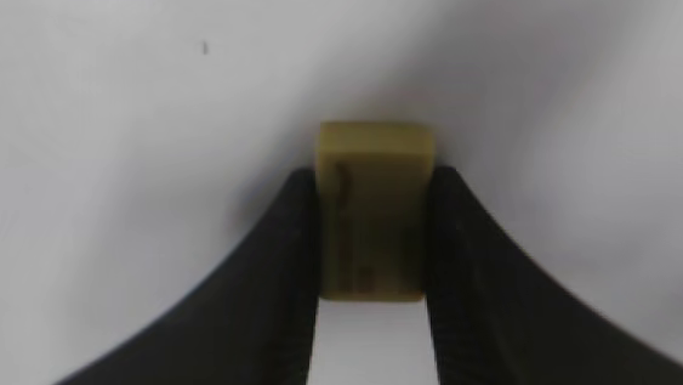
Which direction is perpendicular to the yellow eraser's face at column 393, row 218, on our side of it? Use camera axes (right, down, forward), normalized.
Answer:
x=-0.04, y=0.45, z=-0.89
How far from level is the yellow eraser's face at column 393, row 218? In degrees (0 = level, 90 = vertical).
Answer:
6 degrees
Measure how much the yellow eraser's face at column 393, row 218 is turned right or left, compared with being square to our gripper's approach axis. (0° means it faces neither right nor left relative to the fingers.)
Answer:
Left by 1 degree
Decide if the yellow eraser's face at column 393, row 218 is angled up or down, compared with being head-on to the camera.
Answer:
Down
